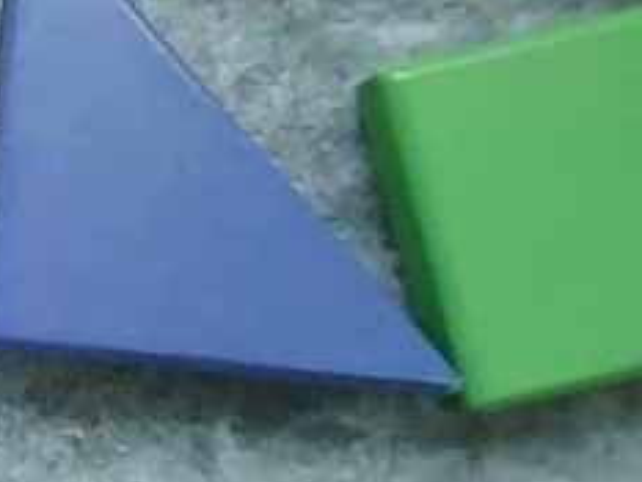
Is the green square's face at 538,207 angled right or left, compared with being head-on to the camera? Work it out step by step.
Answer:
Normal (right, down, forward): [0.29, -0.12, -0.95]
Result: Right.
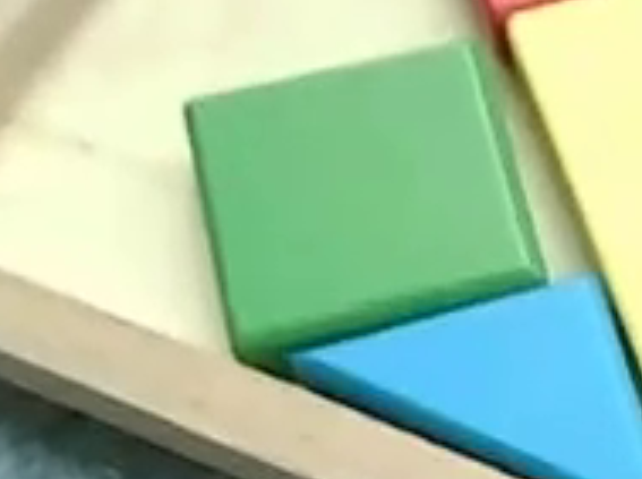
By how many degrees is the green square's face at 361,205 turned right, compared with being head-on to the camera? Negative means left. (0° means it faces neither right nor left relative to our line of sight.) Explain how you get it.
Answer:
Normal (right, down, forward): [-0.26, -0.57, -0.78]
Result: -17
